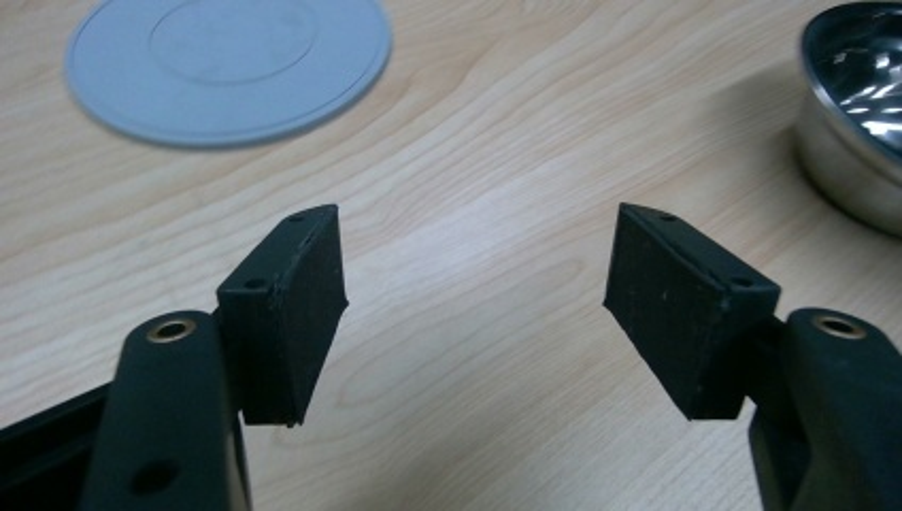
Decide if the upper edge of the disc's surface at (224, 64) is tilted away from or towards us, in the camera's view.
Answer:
away
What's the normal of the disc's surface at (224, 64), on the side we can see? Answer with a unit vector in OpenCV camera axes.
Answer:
[0.06, -0.52, -0.85]
